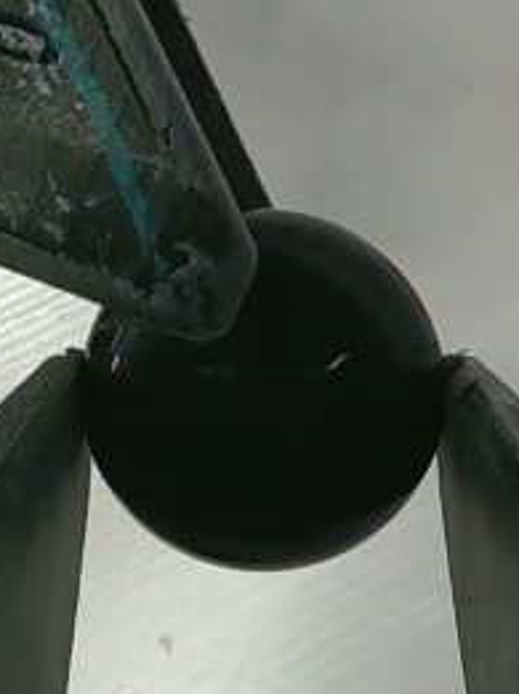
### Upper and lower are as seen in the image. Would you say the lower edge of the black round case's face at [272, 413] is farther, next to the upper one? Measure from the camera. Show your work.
Normal (right, down, forward): x=0.00, y=0.17, z=-0.99
Result: Yes

